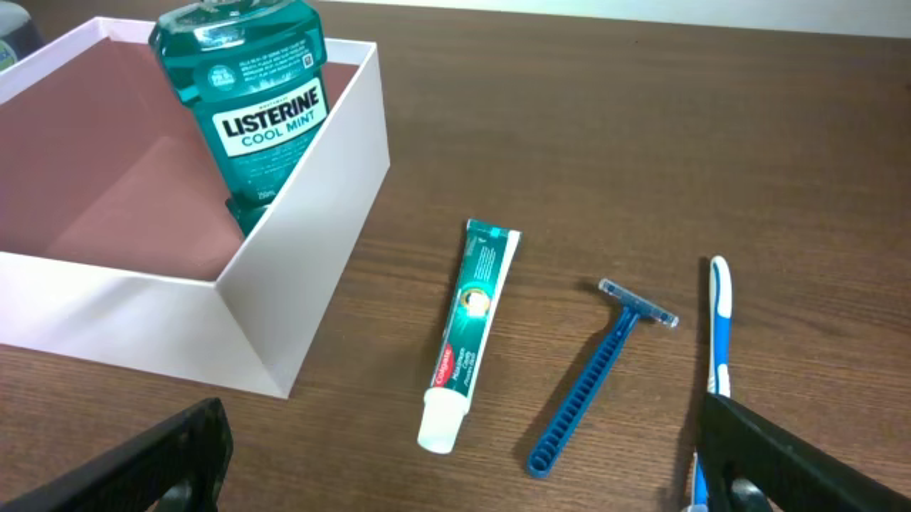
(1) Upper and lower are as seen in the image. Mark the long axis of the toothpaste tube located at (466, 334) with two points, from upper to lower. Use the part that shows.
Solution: (493, 224) and (436, 453)
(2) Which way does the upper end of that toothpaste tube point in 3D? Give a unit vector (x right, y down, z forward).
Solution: (0.22, -0.70, 0.68)
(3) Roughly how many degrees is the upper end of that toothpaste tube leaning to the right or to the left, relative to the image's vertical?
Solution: 14° to the right.
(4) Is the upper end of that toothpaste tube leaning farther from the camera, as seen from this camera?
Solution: Yes.
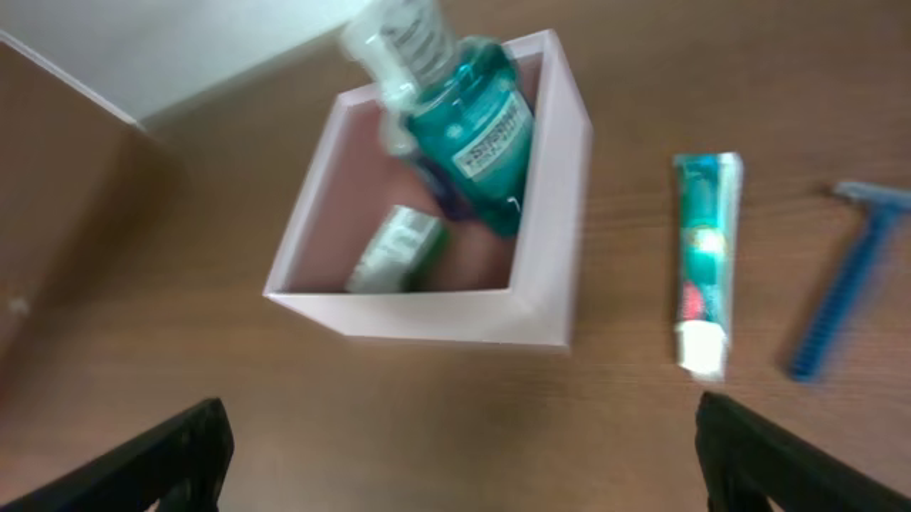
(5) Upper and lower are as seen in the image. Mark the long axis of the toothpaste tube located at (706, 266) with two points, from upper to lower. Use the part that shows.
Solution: (709, 153) and (702, 380)
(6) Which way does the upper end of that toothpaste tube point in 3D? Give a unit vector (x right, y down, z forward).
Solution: (0.25, -0.88, 0.40)
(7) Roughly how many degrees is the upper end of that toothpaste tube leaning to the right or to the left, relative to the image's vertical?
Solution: 2° to the right.
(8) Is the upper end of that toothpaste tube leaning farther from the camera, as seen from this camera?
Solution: Yes.
